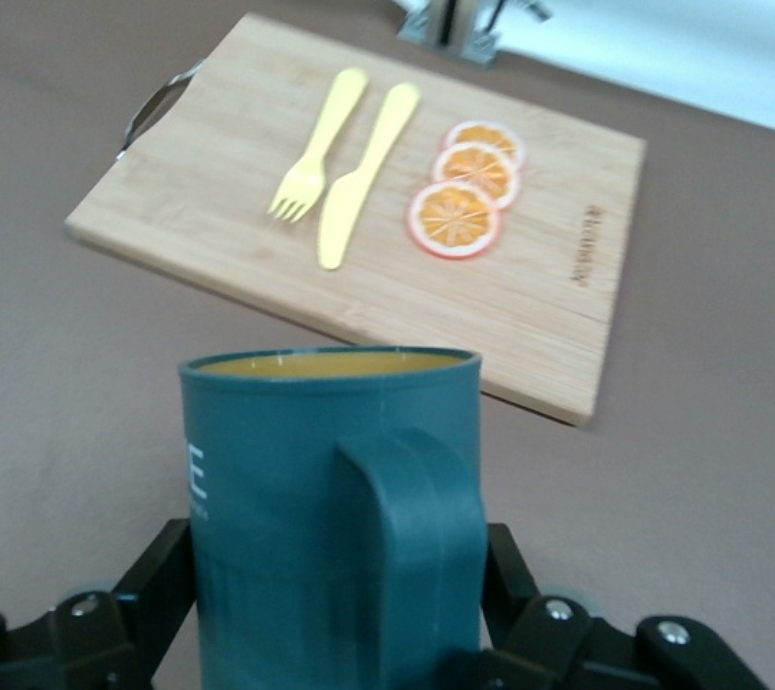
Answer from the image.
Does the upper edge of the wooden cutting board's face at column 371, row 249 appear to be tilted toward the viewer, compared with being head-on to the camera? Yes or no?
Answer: No.
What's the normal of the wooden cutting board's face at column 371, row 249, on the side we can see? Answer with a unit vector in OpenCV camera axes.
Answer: (0.10, -0.47, -0.87)
